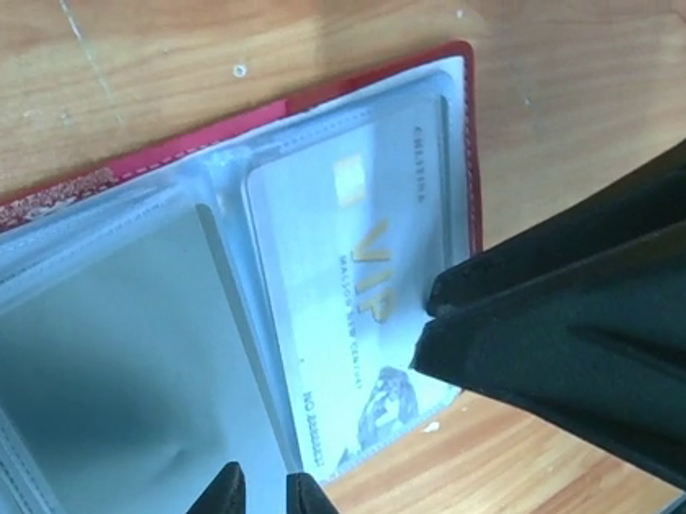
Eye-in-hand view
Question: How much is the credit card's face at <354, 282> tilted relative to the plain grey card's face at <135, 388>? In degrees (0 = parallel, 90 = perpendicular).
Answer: 2 deg

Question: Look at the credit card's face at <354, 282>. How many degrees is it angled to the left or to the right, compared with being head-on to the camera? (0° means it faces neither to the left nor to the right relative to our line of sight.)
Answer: to the right by 44 deg

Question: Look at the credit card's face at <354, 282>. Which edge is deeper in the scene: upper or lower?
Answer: the lower edge

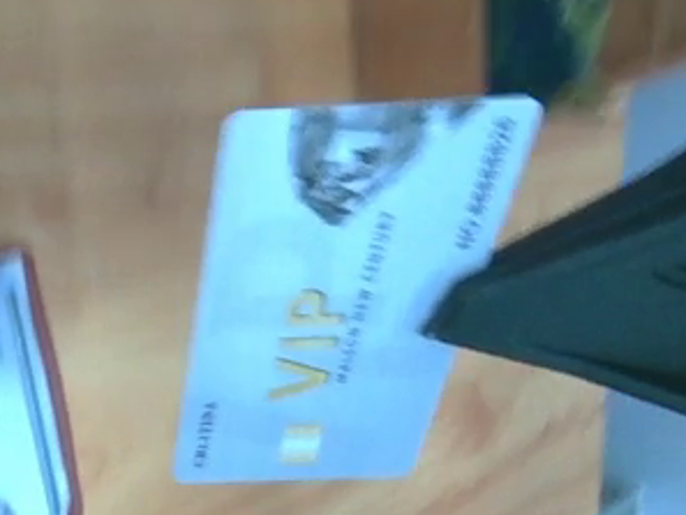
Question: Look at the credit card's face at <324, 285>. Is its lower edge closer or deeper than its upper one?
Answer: deeper

